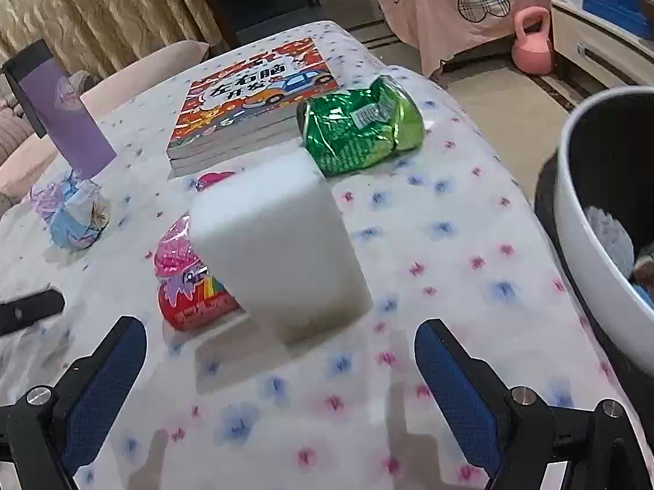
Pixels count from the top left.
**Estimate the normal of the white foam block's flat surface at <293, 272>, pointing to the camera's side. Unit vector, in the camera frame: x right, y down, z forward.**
(0.24, 0.65, -0.72)

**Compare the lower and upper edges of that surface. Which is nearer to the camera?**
the upper edge

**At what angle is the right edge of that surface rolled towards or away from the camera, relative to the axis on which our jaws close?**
away from the camera by 8°

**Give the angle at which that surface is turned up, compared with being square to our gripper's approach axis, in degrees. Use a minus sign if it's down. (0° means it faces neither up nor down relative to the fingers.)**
-22

